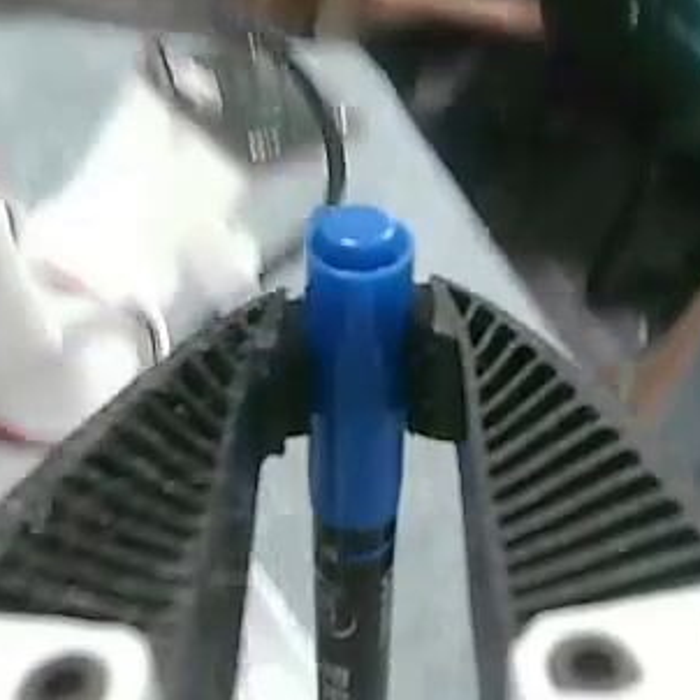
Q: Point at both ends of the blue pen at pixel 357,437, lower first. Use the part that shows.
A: 352,699 and 361,207
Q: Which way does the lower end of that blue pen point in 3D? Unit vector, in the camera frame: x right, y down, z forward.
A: (0.00, 0.76, 0.65)
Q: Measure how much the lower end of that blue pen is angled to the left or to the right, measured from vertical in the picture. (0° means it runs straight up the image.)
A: 1 degree to the left.
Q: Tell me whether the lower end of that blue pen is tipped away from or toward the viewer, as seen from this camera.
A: Away from the viewer.
